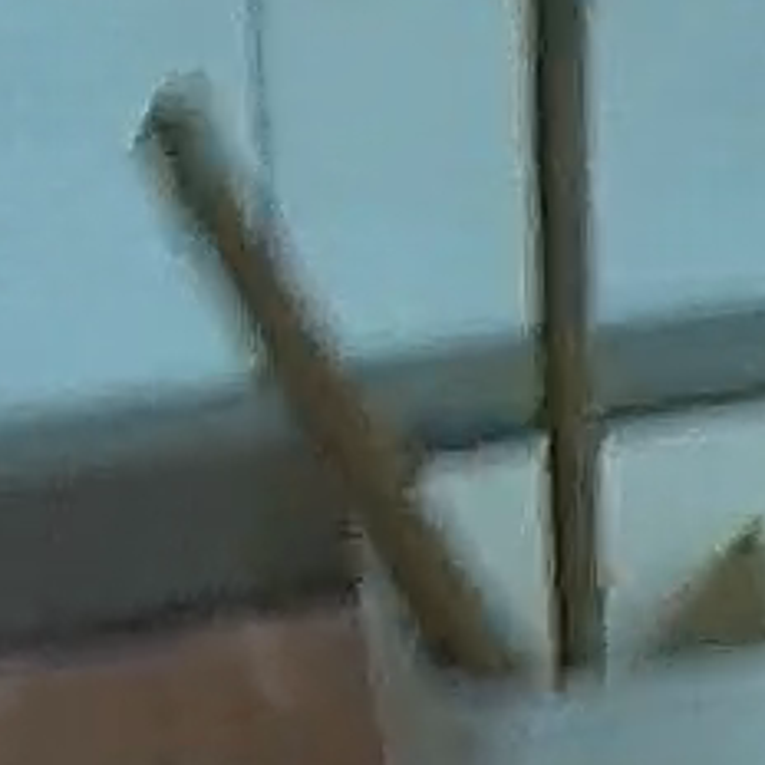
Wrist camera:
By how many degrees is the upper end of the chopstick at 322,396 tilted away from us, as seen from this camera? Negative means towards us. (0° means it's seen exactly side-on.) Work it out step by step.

Ends: upper 155,97; lower 497,690
Axis, lower to upper (right, down, forward): x=-0.36, y=-0.65, z=-0.67
Result: -43

